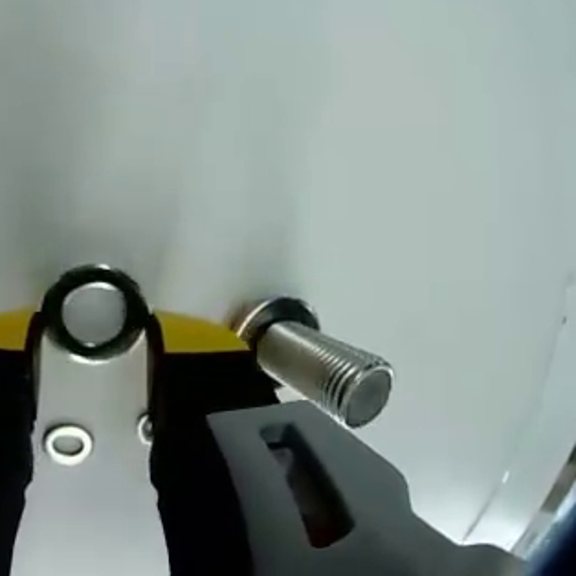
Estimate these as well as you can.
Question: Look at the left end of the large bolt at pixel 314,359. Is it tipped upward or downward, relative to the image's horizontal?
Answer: Up

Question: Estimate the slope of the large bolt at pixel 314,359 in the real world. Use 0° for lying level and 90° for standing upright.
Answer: 83°

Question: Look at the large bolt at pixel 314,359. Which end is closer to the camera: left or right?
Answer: Right

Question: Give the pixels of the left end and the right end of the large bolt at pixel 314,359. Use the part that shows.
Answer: 246,305 and 380,412

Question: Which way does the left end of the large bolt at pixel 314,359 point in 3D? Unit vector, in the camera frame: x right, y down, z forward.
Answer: [-0.48, -0.27, 0.84]

